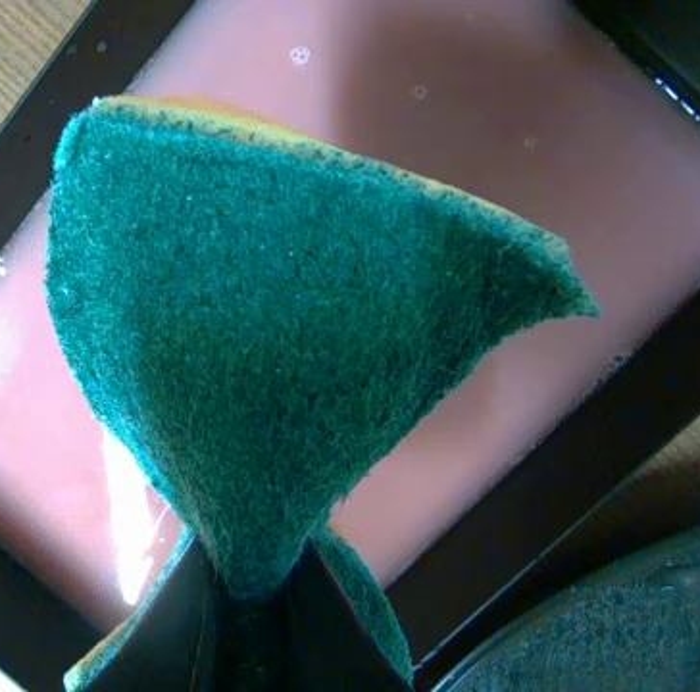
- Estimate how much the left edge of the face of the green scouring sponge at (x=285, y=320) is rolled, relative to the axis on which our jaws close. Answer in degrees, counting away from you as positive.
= 4
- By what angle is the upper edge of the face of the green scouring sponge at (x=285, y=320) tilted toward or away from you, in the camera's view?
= 2 degrees toward me
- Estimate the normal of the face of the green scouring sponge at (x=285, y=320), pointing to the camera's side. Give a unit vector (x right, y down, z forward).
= (0.09, 0.08, -0.99)
